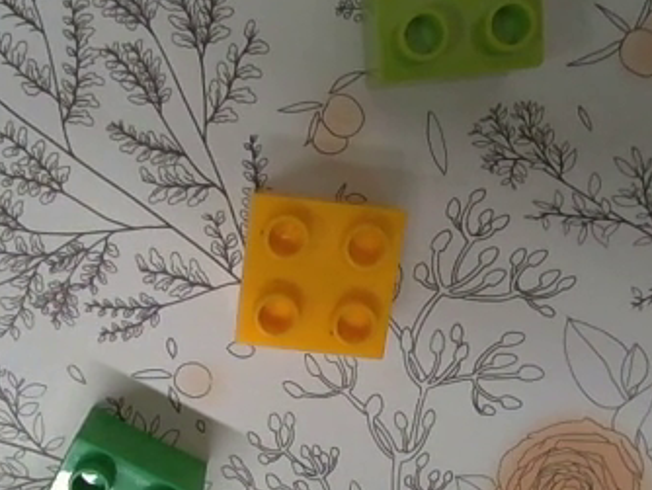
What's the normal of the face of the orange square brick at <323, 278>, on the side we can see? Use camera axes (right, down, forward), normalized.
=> x=0.07, y=0.11, z=-0.99
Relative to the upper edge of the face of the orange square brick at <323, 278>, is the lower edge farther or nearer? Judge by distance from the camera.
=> Farther.
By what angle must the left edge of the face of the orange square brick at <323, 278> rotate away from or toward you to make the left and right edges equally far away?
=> Turn it away from me by 4°.
